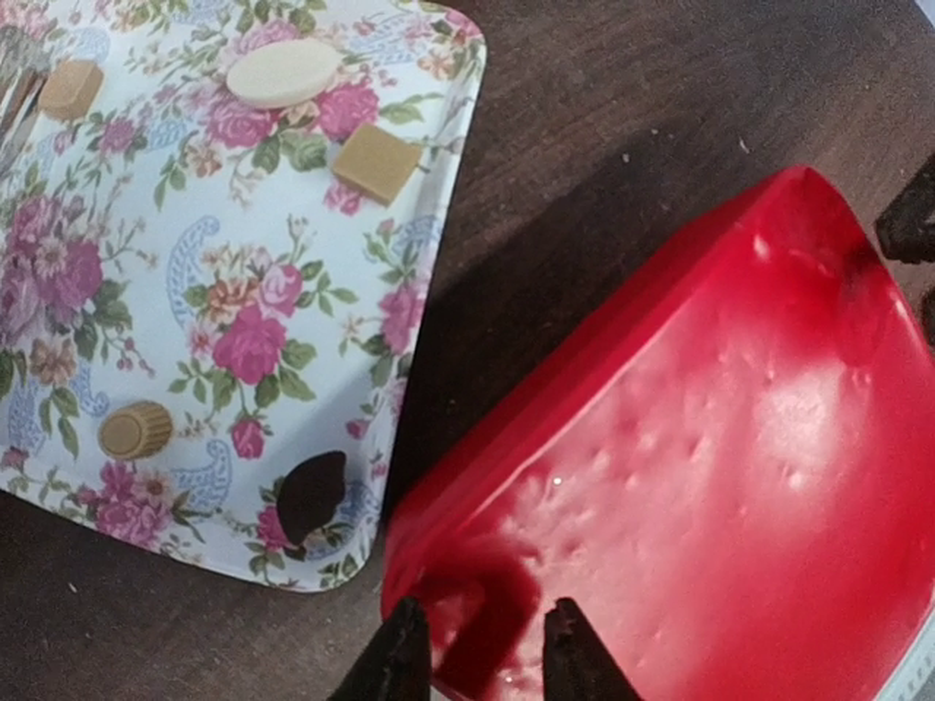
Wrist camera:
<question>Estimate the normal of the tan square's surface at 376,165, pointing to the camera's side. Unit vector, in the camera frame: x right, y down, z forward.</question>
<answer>[0.18, -0.06, -0.98]</answer>
